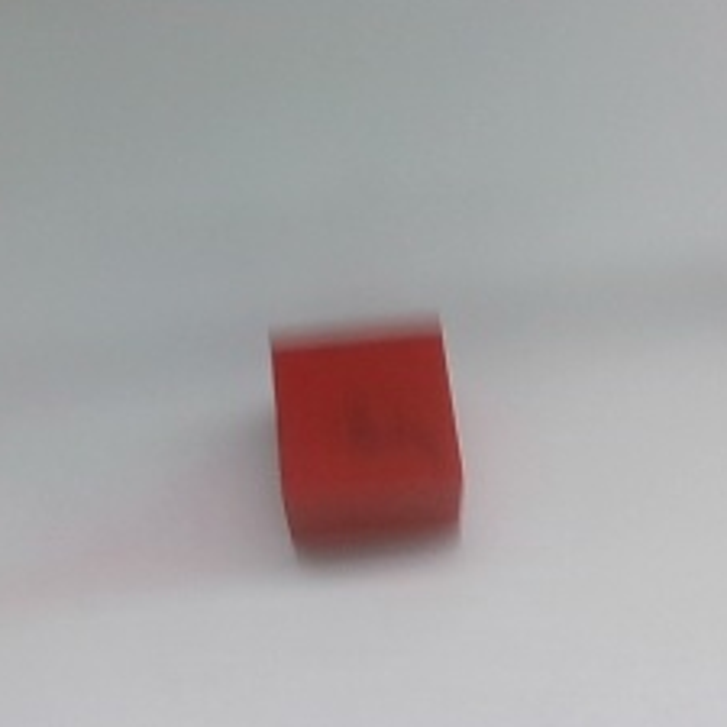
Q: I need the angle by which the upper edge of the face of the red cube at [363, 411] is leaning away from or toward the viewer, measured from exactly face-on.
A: 4 degrees away from the viewer
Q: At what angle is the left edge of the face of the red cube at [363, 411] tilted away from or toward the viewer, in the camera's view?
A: 1 degree away from the viewer
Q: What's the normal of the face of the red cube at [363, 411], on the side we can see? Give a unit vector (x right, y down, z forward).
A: x=-0.01, y=-0.10, z=-1.00
